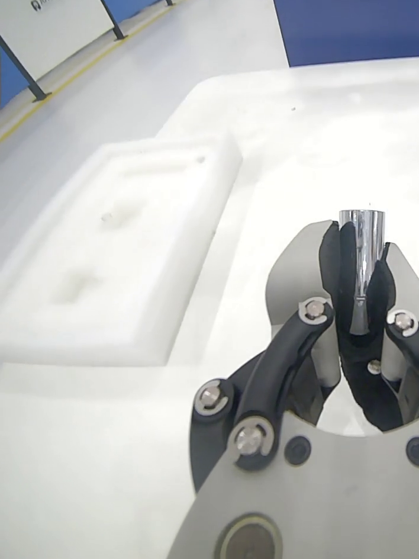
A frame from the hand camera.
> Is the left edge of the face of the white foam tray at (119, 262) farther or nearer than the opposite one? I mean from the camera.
Farther
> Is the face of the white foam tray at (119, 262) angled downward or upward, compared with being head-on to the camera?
Up
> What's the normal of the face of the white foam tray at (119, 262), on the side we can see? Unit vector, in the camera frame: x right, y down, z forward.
(-0.49, -0.55, -0.68)
